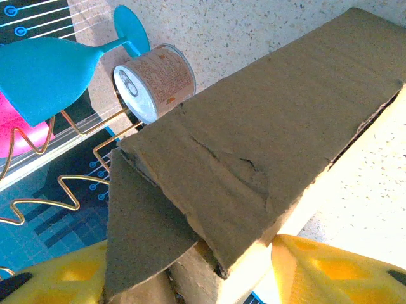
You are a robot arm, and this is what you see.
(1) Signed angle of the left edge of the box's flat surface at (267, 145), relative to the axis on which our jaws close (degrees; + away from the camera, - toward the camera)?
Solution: -3
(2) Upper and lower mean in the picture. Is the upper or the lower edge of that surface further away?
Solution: upper
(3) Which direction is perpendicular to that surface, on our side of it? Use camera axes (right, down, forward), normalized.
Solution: [0.03, -0.56, -0.83]
